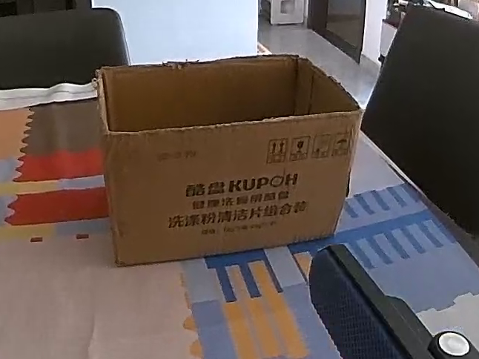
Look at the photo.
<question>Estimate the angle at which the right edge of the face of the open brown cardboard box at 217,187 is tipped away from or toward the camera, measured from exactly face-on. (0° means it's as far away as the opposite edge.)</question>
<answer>16 degrees away from the camera</answer>
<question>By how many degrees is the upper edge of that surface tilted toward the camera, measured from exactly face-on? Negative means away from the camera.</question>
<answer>38</answer>
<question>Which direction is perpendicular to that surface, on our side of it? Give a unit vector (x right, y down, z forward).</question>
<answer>x=0.26, y=0.58, z=-0.77</answer>
